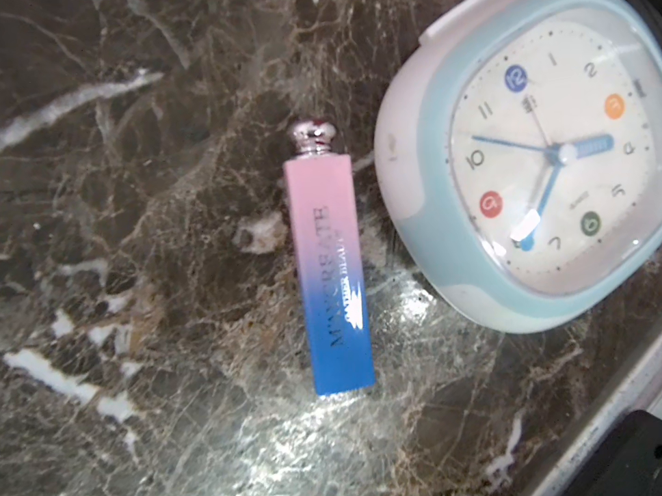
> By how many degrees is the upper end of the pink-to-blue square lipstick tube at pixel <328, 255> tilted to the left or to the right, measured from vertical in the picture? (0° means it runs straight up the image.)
Left by 7°
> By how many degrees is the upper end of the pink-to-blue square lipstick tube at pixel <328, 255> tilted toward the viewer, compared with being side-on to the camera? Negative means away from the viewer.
8
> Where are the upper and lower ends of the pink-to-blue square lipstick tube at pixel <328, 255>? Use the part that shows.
<311, 120> and <345, 392>
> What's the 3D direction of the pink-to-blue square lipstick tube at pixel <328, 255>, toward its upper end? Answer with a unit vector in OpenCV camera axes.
[-0.13, -0.99, -0.11]
